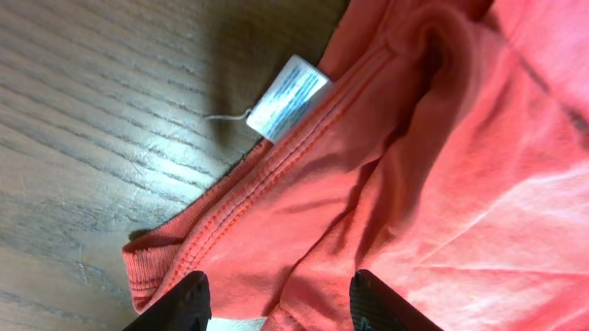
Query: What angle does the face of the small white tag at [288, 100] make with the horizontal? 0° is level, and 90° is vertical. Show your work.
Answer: Normal (right, down, forward): [0.05, 0.33, -0.94]
Up: [0.15, 0.36, -0.92]
Result: 6°
